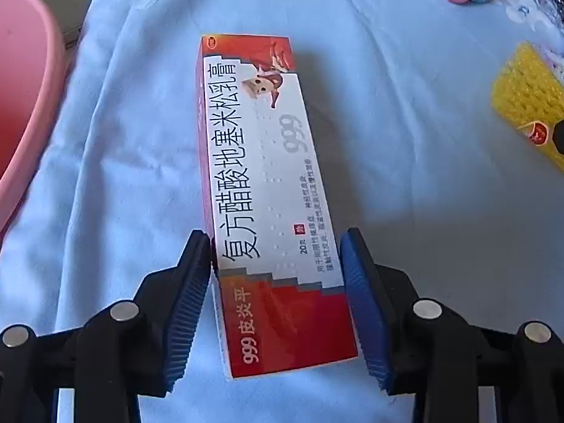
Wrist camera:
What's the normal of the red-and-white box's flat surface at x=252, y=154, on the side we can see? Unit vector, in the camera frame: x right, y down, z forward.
(0.14, -0.38, -0.92)
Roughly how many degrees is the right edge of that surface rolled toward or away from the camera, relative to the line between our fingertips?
6° away from the camera.
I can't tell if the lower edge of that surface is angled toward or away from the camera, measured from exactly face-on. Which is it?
Toward the camera.
